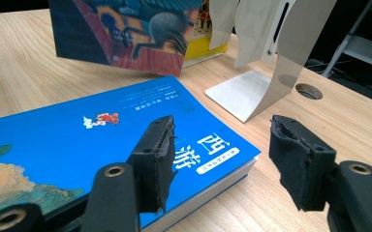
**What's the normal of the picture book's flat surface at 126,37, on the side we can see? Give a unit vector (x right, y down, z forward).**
[0.26, 0.58, -0.78]

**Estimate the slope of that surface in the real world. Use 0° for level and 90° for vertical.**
82°

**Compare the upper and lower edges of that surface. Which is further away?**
Lower

